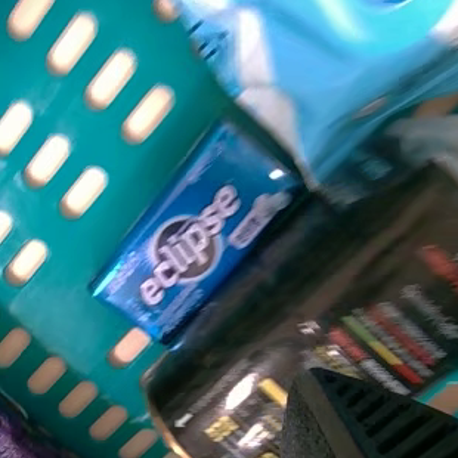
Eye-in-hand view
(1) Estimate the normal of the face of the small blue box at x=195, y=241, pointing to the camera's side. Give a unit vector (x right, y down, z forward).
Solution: [0.06, 0.20, -0.98]
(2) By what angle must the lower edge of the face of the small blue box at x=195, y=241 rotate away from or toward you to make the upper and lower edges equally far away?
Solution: turn it 13° toward me
